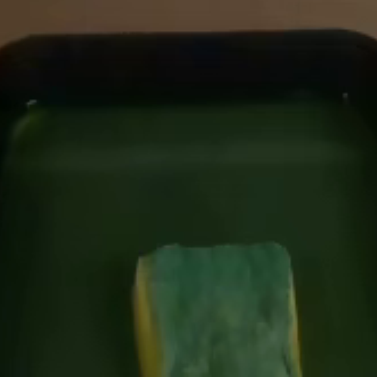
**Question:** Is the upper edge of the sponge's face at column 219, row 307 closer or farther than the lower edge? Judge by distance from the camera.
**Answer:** farther

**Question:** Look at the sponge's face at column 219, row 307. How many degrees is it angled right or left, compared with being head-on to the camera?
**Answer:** right by 4°

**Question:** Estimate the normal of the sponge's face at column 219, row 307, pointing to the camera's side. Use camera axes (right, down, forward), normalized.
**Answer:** (0.03, -0.66, -0.75)

